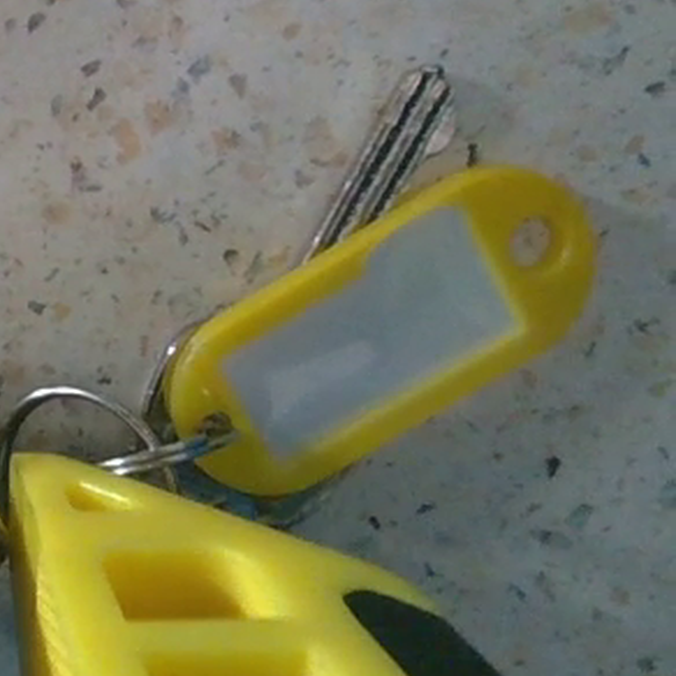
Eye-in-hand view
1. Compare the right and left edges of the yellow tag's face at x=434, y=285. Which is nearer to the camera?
left
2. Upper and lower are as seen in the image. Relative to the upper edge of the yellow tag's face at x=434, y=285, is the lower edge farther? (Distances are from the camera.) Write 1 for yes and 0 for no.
1
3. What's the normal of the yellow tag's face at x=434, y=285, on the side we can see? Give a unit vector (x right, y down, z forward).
x=0.34, y=0.28, z=-0.89
